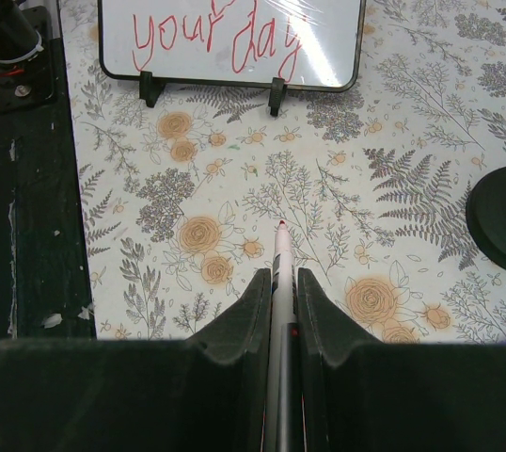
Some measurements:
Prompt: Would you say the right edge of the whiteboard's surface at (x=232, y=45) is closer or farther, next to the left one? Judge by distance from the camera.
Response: Closer

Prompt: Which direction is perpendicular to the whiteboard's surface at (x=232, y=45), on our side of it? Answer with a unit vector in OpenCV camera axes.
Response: x=-0.23, y=0.18, z=-0.96

